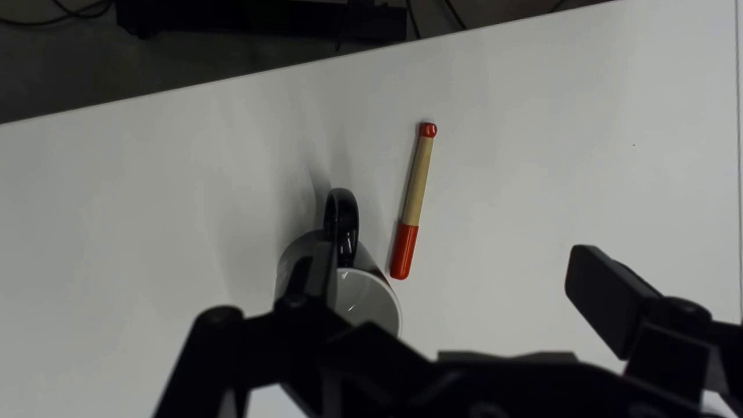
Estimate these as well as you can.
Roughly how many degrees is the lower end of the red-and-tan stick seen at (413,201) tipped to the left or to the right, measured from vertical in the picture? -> left by 12 deg
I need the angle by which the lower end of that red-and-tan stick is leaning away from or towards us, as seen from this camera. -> away by 3 deg
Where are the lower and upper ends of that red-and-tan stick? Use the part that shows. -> (397,279) and (429,122)
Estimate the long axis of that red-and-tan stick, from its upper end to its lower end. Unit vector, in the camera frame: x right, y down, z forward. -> (-0.19, 0.98, 0.08)
